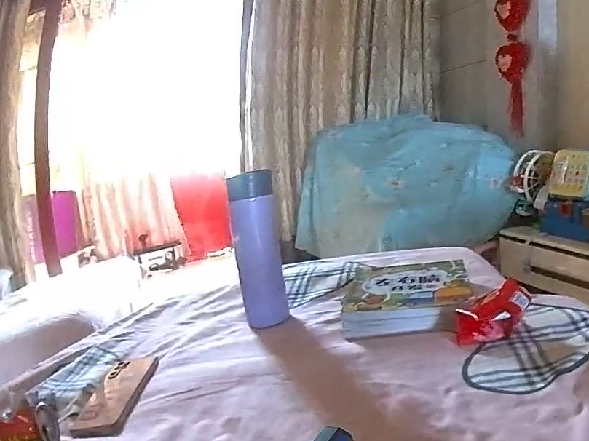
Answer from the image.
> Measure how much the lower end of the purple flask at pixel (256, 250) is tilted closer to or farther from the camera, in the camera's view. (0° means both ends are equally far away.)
7° farther from the camera.
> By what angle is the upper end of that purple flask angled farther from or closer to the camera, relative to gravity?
2° farther from the camera.
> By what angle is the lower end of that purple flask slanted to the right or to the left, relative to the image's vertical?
7° to the right.
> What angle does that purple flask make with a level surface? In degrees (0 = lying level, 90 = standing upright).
87°.
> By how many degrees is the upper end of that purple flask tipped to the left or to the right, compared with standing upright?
2° to the right.
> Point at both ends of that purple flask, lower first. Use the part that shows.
(268, 328) and (250, 171)
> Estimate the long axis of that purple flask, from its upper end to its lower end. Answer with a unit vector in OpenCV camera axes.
(0.10, 0.99, 0.07)
